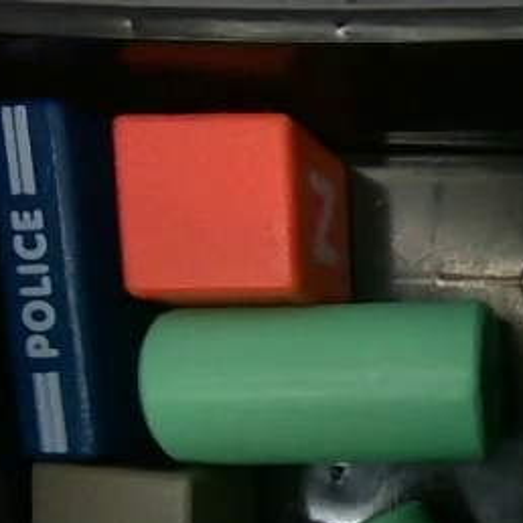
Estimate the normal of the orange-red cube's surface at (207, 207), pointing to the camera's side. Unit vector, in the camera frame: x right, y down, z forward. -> (-0.42, -0.14, -0.90)
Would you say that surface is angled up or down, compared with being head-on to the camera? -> up
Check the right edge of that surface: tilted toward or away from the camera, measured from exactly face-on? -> toward the camera
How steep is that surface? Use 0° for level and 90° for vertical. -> 11°
